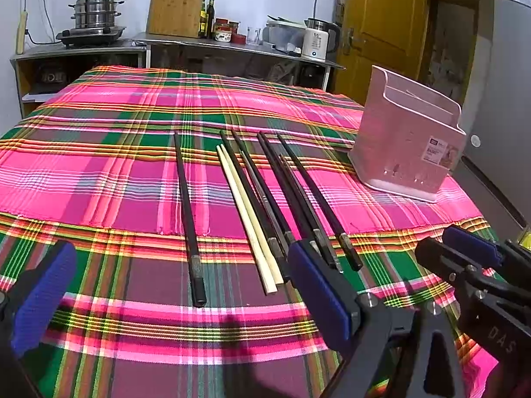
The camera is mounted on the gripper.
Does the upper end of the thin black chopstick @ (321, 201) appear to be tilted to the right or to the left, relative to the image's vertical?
left
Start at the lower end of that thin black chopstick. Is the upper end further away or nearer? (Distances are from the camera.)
further away
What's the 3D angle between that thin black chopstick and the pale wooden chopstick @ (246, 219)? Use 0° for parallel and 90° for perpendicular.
4°
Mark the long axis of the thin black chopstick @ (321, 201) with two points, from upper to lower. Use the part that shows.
(278, 134) and (359, 270)
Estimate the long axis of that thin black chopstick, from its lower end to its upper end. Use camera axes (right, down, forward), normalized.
[-0.26, -0.64, 0.73]
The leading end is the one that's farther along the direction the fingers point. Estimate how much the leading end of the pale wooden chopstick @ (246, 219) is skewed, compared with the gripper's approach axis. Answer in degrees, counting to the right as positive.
-4
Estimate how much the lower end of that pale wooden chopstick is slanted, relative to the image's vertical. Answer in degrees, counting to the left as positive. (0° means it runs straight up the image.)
-20
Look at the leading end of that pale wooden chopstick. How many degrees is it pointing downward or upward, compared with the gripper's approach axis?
up by 18°
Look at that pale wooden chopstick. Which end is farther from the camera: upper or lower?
upper
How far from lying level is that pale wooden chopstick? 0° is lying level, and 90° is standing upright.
0°
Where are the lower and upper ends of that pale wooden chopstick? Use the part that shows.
(271, 293) and (218, 145)
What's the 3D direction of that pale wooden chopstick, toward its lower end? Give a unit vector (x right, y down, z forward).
[0.32, 0.64, -0.70]
